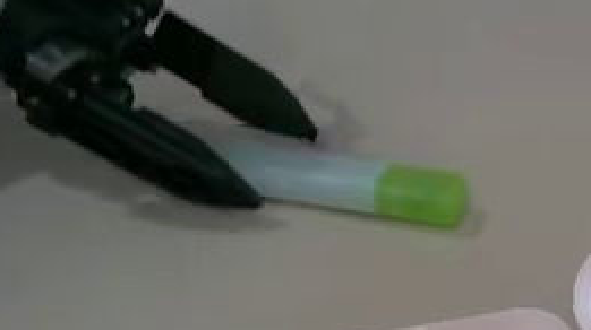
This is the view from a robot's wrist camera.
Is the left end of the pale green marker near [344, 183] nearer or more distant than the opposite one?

More distant

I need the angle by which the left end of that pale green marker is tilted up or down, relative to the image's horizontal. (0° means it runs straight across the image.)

Up by 10 degrees

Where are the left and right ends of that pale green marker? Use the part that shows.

[210, 160] and [467, 205]

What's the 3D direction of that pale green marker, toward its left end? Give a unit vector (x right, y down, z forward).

[-0.91, -0.12, 0.40]

